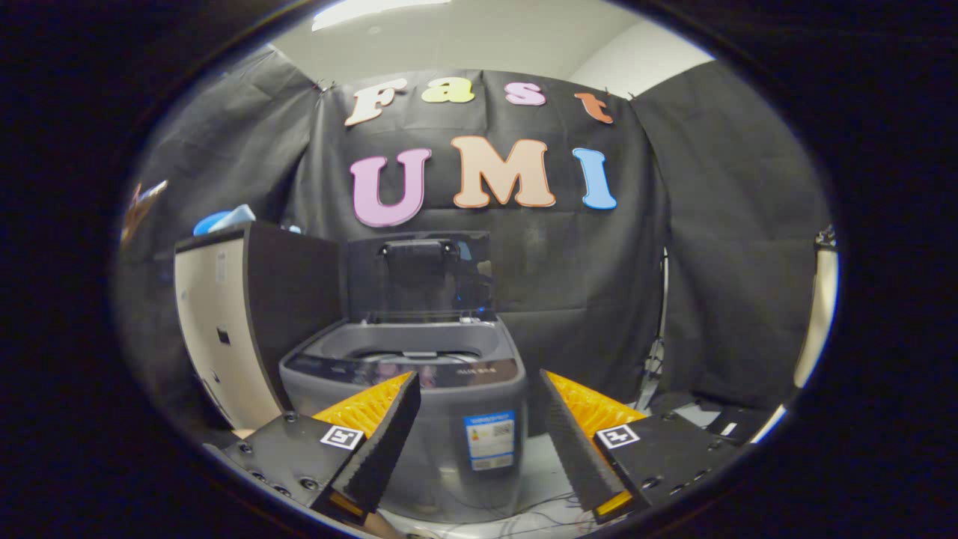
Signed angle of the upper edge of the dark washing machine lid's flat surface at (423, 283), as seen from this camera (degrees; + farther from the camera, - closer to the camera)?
-4
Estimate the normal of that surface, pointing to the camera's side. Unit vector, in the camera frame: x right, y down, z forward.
(0.06, 0.00, -1.00)
